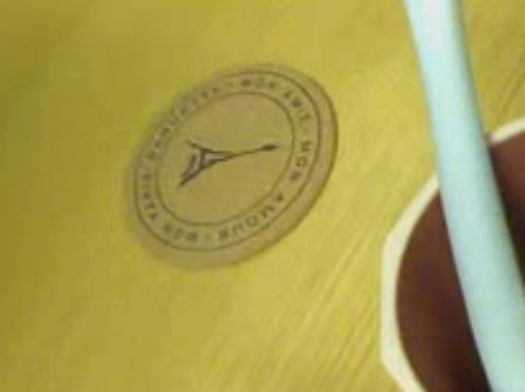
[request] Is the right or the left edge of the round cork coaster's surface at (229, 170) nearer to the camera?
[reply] right
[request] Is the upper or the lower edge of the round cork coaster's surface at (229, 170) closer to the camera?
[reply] lower
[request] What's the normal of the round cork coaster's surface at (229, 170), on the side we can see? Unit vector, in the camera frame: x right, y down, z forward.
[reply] x=-0.46, y=-0.45, z=-0.76
